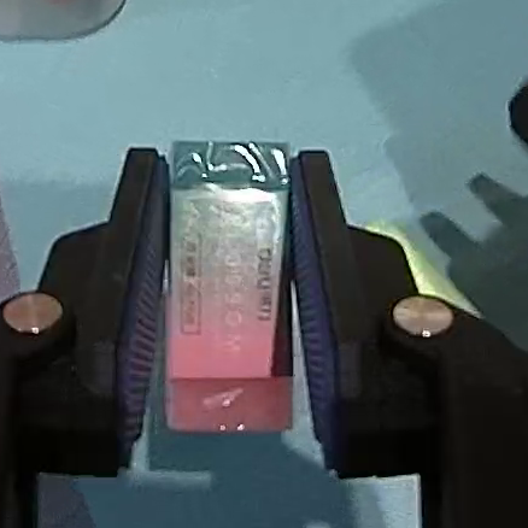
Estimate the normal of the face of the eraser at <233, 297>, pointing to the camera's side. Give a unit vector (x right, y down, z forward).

[0.02, 0.03, -1.00]

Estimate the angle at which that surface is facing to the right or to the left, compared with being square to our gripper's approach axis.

To the left by 2°

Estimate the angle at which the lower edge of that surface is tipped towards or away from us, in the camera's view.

Away from us by 4°

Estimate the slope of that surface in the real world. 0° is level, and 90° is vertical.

25°

